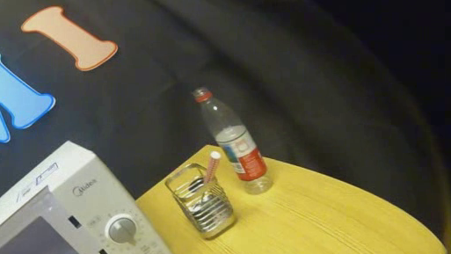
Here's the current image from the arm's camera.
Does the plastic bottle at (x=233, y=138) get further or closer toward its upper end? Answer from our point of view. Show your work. Ends: upper (x=197, y=88); lower (x=262, y=192)
Axis, lower to upper (right, down, forward): x=-0.48, y=-0.86, z=-0.14
Result: Closer.
